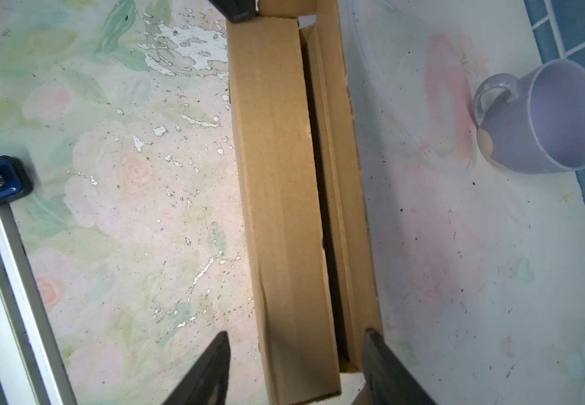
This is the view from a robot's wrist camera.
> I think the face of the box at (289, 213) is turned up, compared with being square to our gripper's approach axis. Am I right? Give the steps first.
Normal (right, down, forward): [0.12, -0.07, -0.99]
Fingers: [-0.01, -0.42, 0.91]
Result: Yes.
